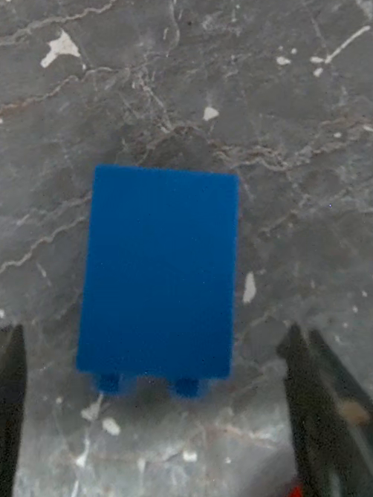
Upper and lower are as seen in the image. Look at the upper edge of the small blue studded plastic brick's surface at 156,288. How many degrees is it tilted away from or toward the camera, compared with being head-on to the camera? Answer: toward by 10°
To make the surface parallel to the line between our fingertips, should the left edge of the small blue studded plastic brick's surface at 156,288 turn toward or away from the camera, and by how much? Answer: turn it away from the camera by 5°
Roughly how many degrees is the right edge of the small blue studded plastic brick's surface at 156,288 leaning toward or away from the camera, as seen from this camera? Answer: away by 4°
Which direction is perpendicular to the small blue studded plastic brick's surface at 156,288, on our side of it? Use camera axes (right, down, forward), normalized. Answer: x=0.13, y=0.11, z=-0.99
